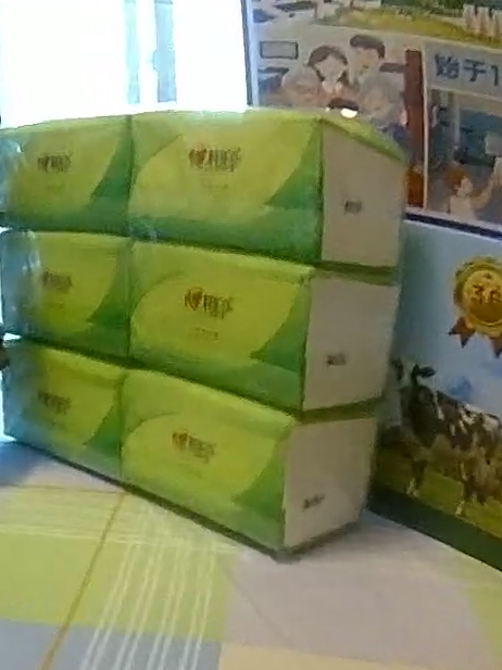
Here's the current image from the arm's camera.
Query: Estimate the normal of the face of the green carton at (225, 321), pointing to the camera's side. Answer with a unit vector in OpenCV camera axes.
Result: (-0.61, 0.04, -0.79)
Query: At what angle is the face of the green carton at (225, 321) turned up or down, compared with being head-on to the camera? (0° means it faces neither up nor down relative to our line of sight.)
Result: 3° down
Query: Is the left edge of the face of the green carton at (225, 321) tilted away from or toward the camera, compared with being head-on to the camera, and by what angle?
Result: 39° away from the camera
